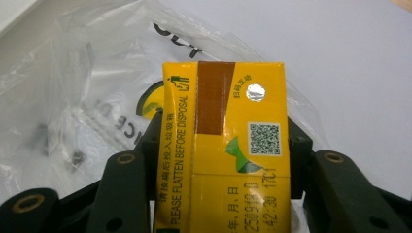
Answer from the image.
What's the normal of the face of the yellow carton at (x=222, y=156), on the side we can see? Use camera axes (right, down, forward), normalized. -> x=-0.04, y=-0.22, z=-0.97
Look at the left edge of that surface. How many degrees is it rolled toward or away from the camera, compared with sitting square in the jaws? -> away by 3 deg
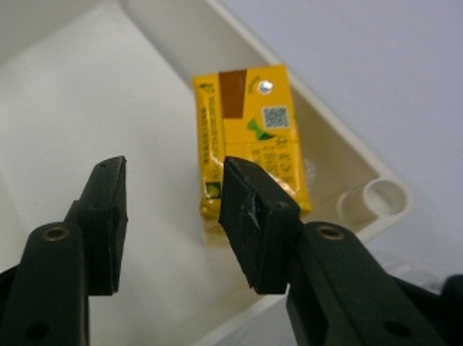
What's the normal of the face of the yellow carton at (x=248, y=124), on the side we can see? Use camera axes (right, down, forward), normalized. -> x=0.00, y=-0.27, z=-0.96
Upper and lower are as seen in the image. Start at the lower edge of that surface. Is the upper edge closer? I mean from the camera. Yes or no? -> no
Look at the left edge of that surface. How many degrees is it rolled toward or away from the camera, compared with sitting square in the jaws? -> away by 14 deg
